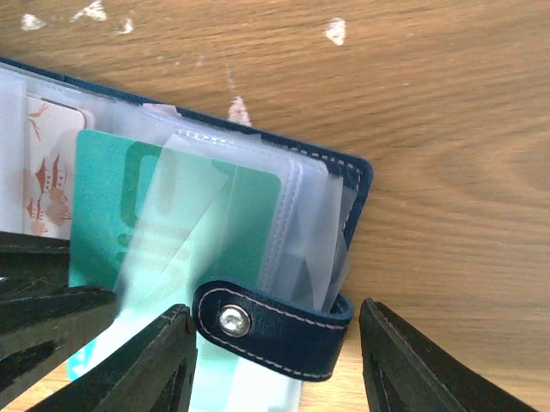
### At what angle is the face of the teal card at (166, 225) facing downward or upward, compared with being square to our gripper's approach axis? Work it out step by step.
Normal (right, down, forward): x=-0.10, y=0.28, z=-0.96
Fingers: x=0.00, y=-0.44, z=0.90
Result: 10° up

